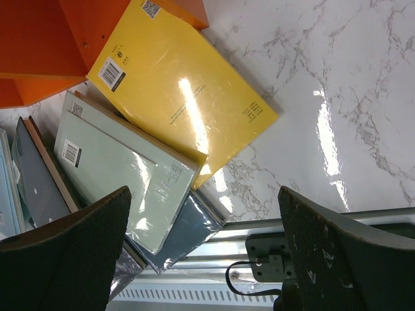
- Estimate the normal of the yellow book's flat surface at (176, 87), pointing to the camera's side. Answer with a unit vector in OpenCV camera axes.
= (-0.29, 0.30, -0.91)
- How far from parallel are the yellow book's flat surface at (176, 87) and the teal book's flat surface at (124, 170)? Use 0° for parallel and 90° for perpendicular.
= 6 degrees
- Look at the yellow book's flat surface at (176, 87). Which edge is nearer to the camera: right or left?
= Right
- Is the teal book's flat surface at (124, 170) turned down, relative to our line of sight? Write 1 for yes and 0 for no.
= 1
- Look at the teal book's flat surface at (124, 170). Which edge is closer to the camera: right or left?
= Right
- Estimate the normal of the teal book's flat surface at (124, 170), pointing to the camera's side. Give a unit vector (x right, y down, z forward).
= (-0.34, 0.22, -0.91)
